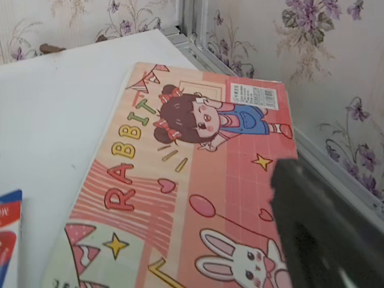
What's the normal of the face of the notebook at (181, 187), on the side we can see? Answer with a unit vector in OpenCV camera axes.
x=0.09, y=-0.73, z=-0.68
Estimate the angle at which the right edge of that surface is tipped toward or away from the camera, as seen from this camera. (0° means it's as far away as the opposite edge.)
6 deg away from the camera
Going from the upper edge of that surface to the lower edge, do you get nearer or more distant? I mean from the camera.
Nearer
